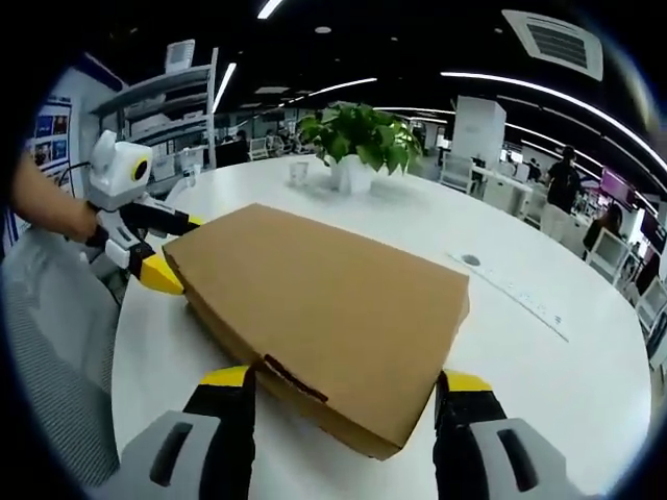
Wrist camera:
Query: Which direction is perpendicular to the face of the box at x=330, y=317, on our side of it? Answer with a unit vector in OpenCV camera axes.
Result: [0.01, -0.86, -0.51]
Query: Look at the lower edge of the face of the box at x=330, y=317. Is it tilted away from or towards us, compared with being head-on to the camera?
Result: towards us
